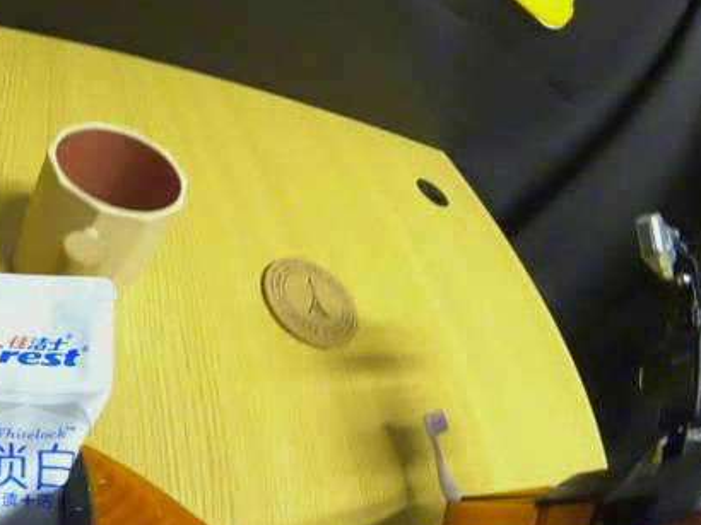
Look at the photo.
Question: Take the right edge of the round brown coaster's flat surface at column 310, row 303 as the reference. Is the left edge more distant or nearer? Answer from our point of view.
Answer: Nearer.

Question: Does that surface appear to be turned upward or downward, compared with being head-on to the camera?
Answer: Up.

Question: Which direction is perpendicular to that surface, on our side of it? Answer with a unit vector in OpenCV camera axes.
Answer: [0.61, -0.58, -0.53]

